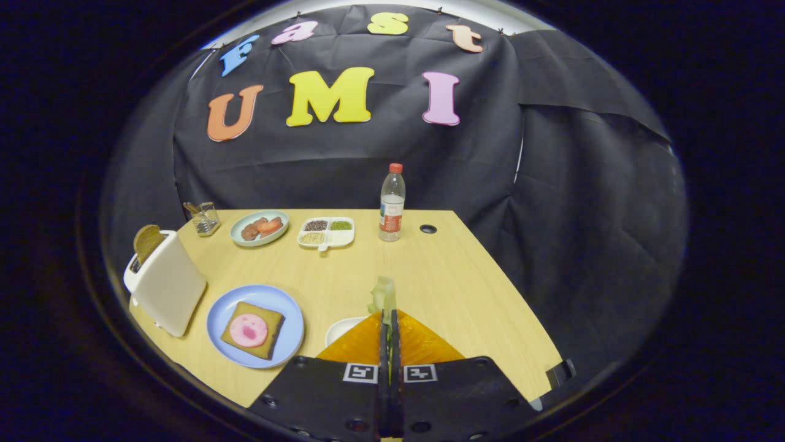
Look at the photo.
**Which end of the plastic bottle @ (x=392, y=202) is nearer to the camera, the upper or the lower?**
the upper end

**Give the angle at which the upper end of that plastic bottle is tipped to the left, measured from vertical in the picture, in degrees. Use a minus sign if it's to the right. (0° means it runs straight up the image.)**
-6

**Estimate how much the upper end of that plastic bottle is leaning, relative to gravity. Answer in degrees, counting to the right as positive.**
1

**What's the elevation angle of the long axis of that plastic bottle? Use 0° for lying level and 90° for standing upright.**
86 deg

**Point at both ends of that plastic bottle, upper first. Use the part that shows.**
(x=396, y=163) and (x=388, y=241)

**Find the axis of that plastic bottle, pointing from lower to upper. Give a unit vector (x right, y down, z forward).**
[0.08, -0.92, -0.38]

